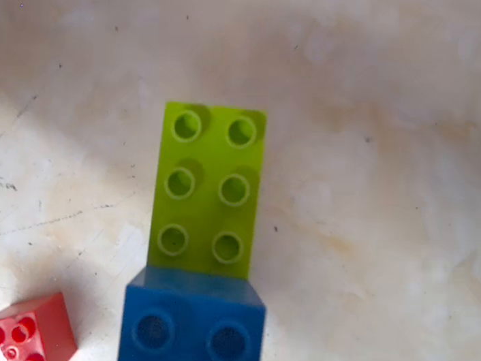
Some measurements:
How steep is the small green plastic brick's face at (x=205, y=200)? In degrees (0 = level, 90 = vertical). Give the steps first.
Normal (right, down, forward): x=0.08, y=-0.08, z=-0.99
Up: x=0.06, y=-0.02, z=-1.00
Result: 4 degrees.

